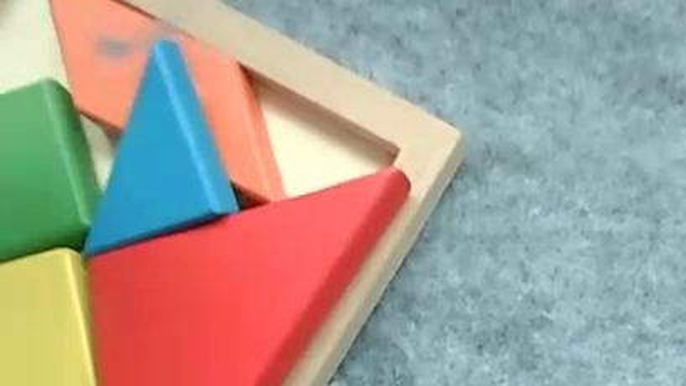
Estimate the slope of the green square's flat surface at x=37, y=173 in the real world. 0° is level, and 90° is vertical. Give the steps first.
Normal (right, down, forward): x=-0.23, y=-0.38, z=-0.90
Up: x=-0.26, y=-0.37, z=-0.89
Result: 2°
